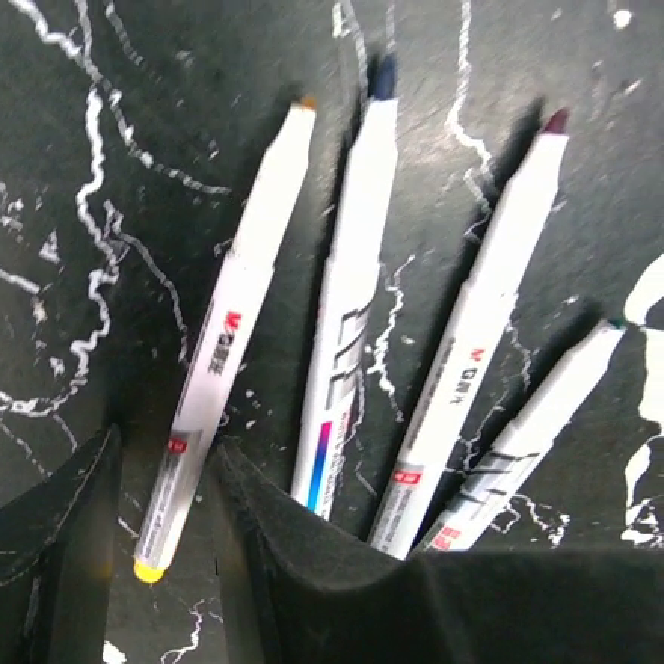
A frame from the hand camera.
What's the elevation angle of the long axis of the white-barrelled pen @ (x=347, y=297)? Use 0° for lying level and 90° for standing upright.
4 degrees
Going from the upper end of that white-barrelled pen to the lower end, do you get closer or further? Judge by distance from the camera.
further
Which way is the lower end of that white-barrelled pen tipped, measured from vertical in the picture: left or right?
left
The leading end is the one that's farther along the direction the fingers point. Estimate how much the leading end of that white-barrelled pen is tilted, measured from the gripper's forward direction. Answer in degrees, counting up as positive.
70
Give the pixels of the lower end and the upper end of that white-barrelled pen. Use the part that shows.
(x=308, y=514) and (x=388, y=54)
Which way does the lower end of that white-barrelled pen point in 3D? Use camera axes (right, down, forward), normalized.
(-0.14, 0.89, 0.43)
